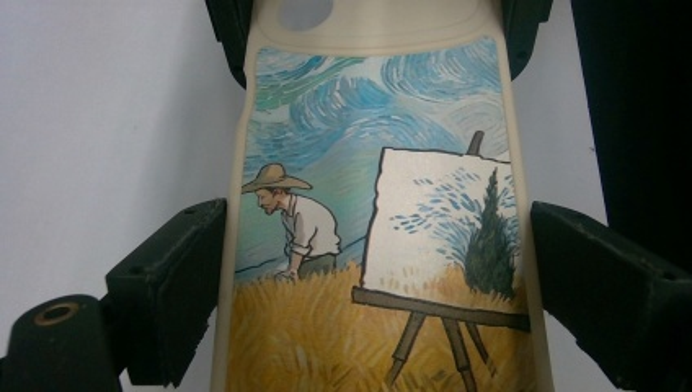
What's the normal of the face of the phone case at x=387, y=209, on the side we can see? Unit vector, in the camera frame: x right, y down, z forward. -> [-0.01, -0.28, -0.96]
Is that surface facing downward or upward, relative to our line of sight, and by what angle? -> 14 degrees upward
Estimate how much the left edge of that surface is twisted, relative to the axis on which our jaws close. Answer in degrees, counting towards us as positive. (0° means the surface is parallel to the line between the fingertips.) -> -1
